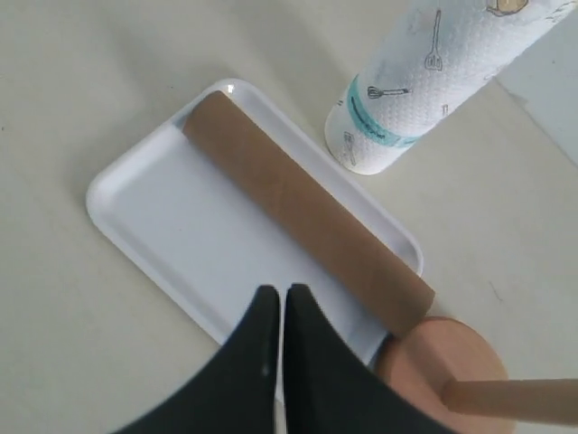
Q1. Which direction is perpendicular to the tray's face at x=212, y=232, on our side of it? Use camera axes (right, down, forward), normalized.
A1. (0.32, -0.30, -0.90)

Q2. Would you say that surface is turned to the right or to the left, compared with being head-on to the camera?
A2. right

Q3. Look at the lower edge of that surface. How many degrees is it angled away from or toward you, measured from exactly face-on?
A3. toward by 16 degrees

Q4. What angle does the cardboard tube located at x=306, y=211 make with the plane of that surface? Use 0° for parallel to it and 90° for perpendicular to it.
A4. 7 degrees

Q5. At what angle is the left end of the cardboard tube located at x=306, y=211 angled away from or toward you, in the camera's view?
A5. away by 6 degrees

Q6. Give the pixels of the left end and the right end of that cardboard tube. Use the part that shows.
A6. x=196, y=107 and x=421, y=319

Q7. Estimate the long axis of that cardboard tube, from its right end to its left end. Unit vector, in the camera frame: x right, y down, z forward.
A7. (-0.72, -0.69, 0.11)

